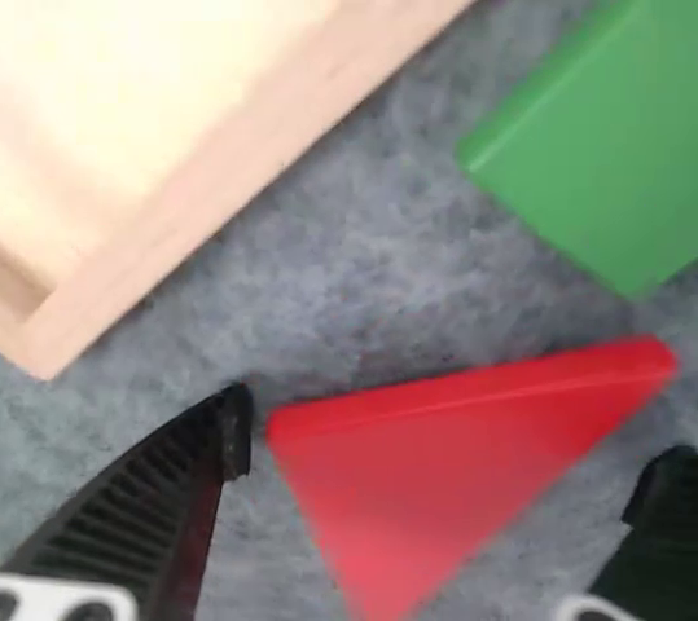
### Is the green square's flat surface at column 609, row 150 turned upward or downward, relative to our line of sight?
down

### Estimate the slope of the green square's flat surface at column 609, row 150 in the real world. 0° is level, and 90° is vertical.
2 degrees

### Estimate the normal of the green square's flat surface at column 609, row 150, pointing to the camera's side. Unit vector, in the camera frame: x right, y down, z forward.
x=0.04, y=0.55, z=-0.84

